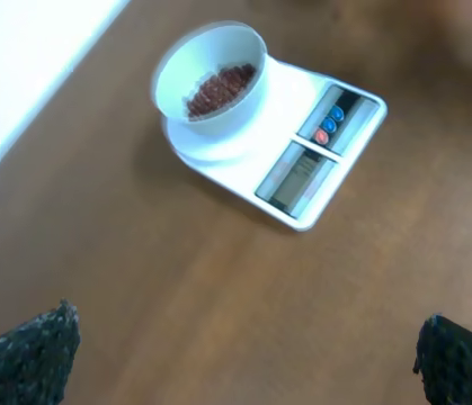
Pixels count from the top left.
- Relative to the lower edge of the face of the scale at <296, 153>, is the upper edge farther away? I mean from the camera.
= yes
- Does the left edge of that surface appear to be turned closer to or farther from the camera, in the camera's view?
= farther
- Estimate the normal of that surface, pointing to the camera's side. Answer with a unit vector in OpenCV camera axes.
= (-0.31, -0.37, -0.88)
